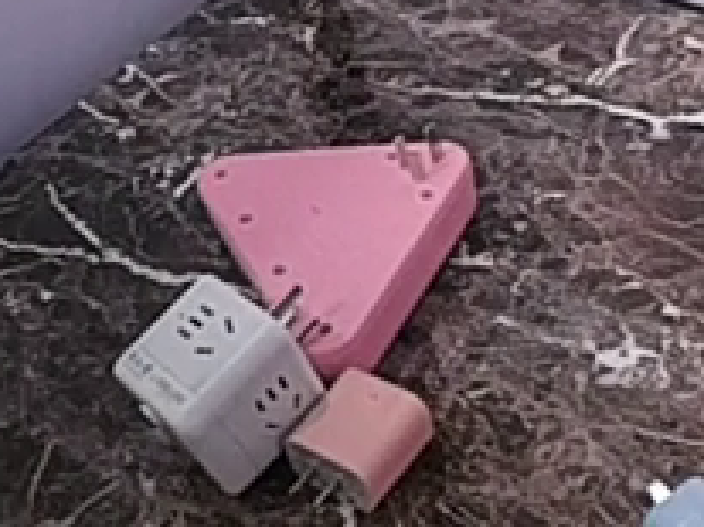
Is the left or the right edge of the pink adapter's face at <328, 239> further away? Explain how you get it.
Normal (right, down, forward): (-0.20, -0.70, -0.68)
Result: The left edge.
